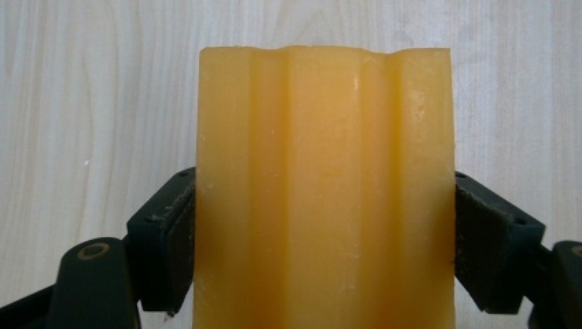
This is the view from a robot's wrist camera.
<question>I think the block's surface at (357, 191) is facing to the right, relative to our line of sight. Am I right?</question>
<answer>yep</answer>
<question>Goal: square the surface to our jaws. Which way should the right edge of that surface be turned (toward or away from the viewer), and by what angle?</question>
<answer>turn it 4 degrees toward the viewer</answer>
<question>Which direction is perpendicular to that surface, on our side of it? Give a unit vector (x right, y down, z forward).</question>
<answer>x=0.07, y=-0.03, z=-1.00</answer>
